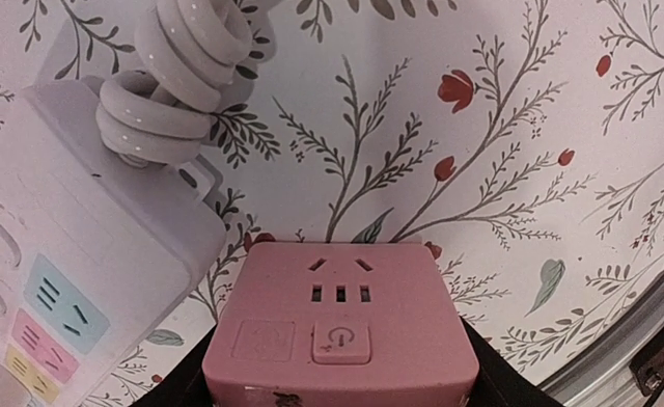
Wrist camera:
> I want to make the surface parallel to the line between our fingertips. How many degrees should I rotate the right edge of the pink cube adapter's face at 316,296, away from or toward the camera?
Turn it toward the camera by 3 deg
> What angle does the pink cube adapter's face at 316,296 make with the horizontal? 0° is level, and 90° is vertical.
89 deg
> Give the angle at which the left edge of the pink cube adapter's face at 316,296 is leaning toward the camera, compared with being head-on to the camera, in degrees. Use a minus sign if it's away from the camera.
1
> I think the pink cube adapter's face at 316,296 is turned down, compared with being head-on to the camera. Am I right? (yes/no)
No
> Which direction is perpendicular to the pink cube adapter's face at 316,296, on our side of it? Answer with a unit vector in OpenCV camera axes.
[0.03, -0.91, -0.41]
